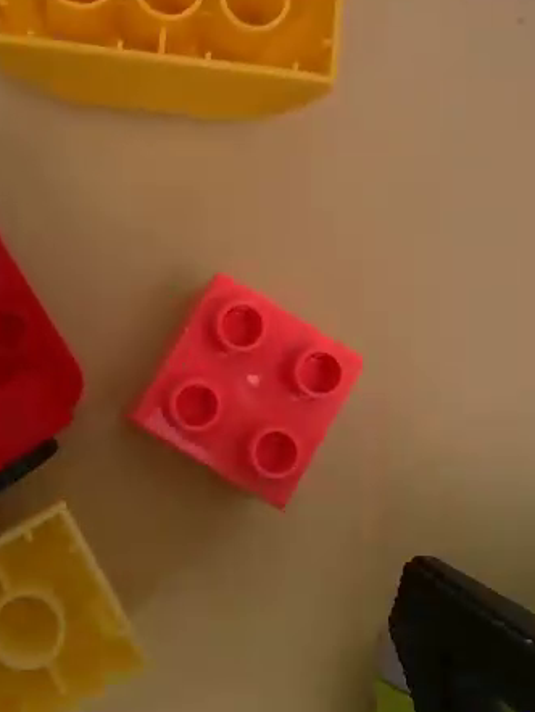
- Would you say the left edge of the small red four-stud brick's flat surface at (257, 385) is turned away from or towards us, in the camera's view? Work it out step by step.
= Normal (right, down, forward): (0.32, -0.08, -0.94)
Result: Towards us
